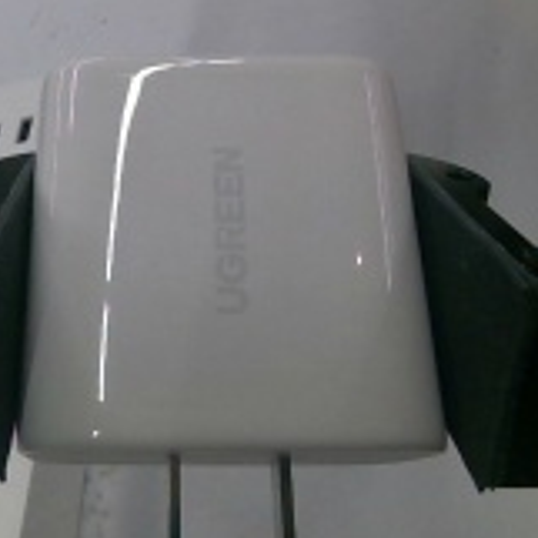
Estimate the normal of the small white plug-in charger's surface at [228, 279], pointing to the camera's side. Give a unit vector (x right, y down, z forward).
[0.09, -0.33, -0.94]

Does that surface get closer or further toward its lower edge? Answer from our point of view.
closer

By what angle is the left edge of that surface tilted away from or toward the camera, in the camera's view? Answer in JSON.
{"direction": "toward", "degrees": 3}

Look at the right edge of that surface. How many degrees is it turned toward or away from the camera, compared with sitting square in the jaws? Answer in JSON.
{"direction": "toward", "degrees": 3}

